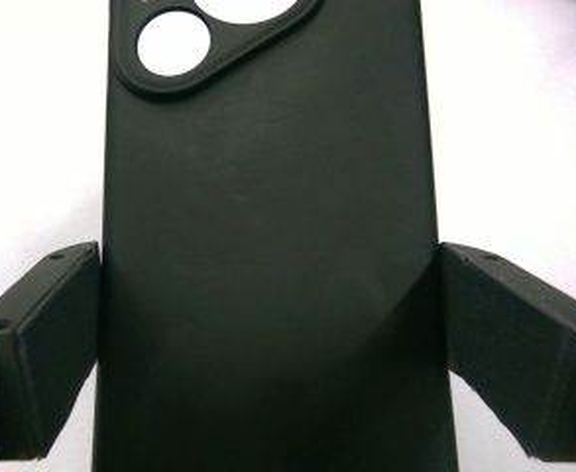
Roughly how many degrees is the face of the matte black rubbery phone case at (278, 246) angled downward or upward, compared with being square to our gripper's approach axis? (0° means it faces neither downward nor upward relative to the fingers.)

23° up

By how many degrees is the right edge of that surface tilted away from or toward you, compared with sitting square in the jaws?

1° toward

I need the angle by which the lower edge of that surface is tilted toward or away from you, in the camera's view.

4° toward

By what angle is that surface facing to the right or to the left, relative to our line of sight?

5° right

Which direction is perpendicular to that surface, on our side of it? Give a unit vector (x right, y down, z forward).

x=0.12, y=-0.09, z=-0.99

